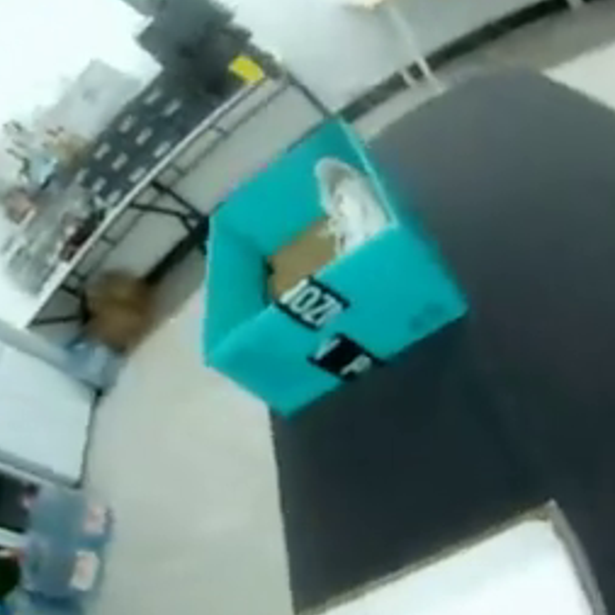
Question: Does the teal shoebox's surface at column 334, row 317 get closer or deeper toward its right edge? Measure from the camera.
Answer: Deeper.

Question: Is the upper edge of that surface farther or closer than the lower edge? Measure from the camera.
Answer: Closer.

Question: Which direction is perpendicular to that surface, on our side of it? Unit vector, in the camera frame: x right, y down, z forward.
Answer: x=0.10, y=0.62, z=-0.78

